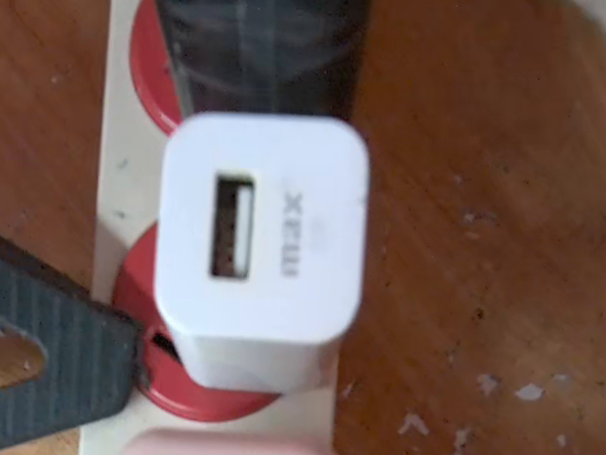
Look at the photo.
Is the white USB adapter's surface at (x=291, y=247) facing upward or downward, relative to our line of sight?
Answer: Up.
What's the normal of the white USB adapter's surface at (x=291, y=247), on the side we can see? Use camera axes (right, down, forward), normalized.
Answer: x=0.06, y=-0.35, z=-0.93
